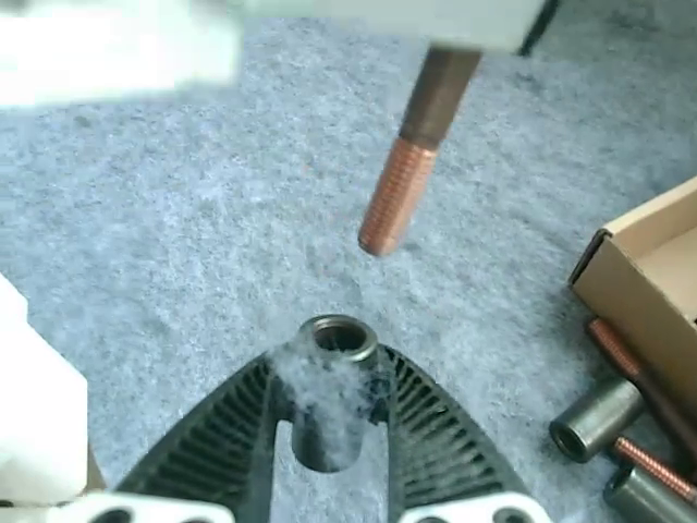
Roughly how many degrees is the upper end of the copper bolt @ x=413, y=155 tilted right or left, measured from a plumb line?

Right by 14 degrees

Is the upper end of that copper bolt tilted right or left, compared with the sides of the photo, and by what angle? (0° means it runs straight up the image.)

Right by 22 degrees

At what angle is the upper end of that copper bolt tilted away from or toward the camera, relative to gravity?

Away by 24 degrees

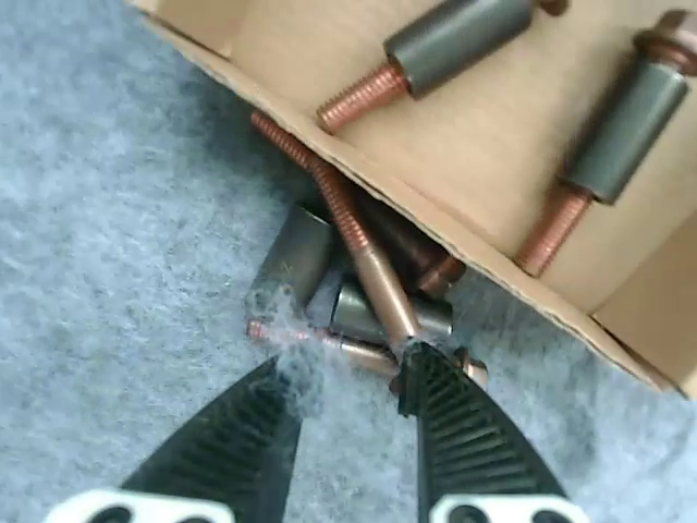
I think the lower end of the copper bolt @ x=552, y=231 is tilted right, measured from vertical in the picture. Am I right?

No

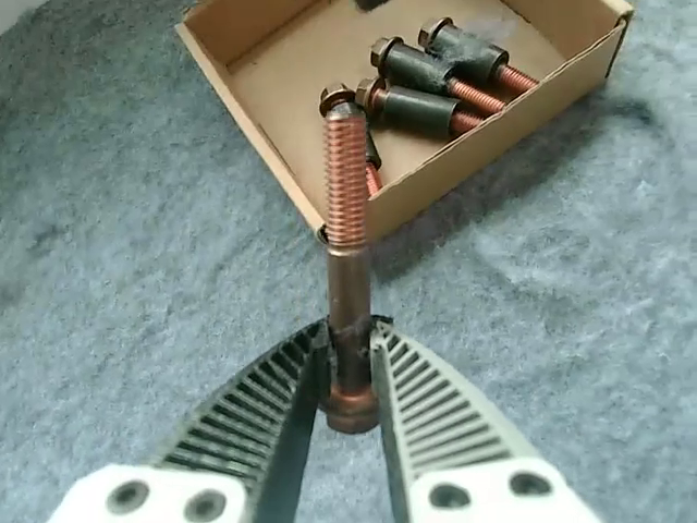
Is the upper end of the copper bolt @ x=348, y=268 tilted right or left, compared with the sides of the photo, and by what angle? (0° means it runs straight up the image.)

Left by 2 degrees

